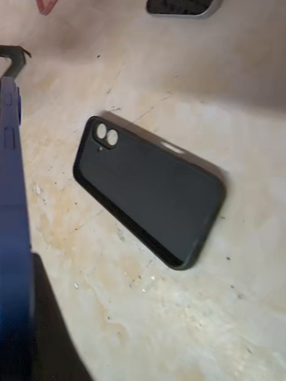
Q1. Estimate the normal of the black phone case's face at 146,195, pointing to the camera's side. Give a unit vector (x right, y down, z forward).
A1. [-0.64, -0.06, -0.77]

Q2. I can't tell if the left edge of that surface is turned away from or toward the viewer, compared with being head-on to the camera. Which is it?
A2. away

